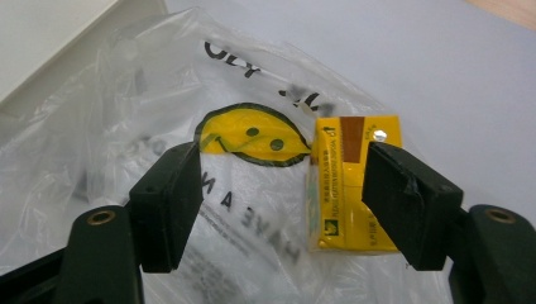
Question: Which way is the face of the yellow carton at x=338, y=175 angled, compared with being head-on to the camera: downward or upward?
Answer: Upward.

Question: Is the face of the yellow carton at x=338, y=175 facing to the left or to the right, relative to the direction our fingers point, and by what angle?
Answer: 7 degrees to the left.

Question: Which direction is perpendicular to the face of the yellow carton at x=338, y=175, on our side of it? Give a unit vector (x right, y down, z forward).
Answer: [-0.08, -0.33, -0.94]

